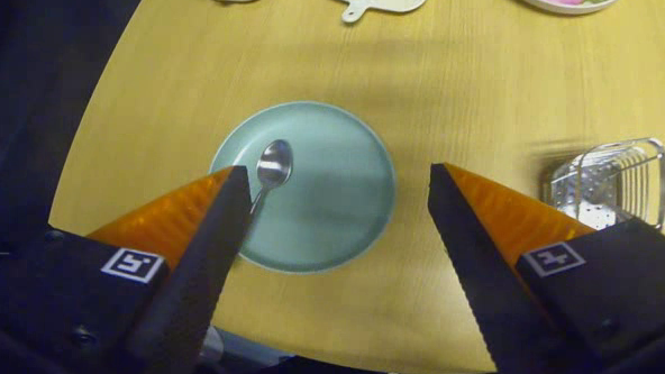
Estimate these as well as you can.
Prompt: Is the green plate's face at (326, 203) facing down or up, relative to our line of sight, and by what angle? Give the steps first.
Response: Normal (right, down, forward): x=-0.35, y=-0.13, z=-0.93
Result: 5° up

